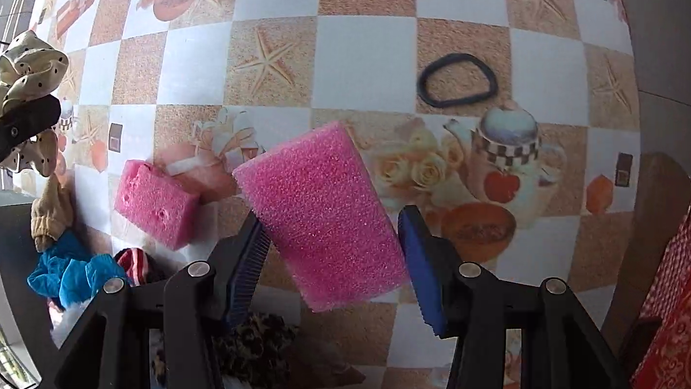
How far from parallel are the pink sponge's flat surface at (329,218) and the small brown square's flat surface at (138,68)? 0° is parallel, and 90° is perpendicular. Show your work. Normal (right, down, forward): x=-0.03, y=0.26, z=-0.96
Other normal: x=-0.12, y=0.16, z=-0.98
Result: 8 deg
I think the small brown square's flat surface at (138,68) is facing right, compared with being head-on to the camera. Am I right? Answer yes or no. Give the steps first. Normal (right, down, forward): x=-0.12, y=0.16, z=-0.98
Result: no
